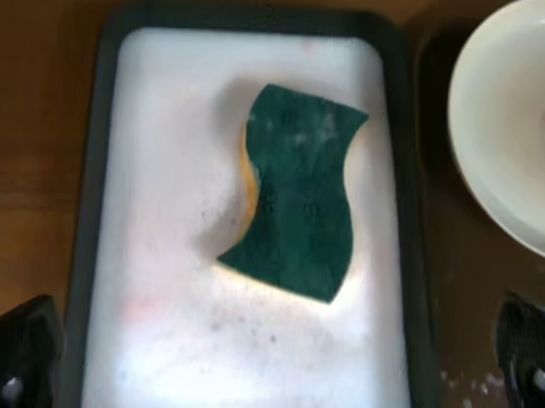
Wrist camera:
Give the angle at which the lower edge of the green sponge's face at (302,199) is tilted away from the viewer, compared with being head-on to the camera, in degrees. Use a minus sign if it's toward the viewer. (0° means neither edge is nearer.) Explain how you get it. Normal (right, down, forward): x=0.11, y=-0.18, z=-0.98
Result: -11
